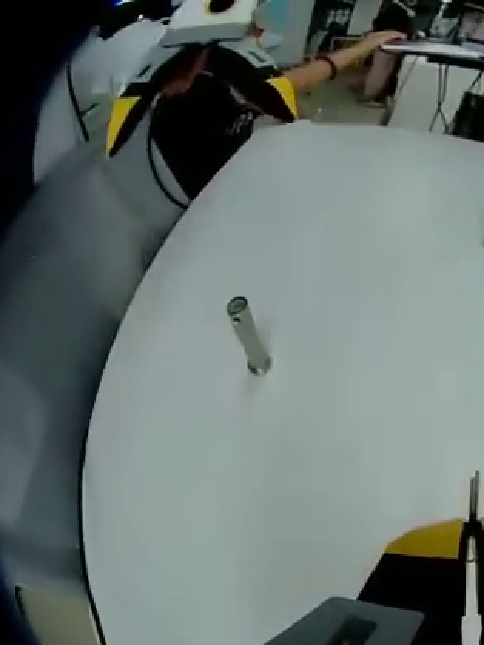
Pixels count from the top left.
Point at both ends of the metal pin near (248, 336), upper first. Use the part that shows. (234, 297) and (264, 374)
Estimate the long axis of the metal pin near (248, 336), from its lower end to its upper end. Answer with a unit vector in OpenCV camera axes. [-0.27, -0.62, -0.74]
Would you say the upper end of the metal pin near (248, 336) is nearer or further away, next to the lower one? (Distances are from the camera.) nearer
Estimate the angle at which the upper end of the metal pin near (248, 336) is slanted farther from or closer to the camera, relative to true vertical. 0 degrees
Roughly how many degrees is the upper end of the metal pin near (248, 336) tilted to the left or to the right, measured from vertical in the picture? 21 degrees left
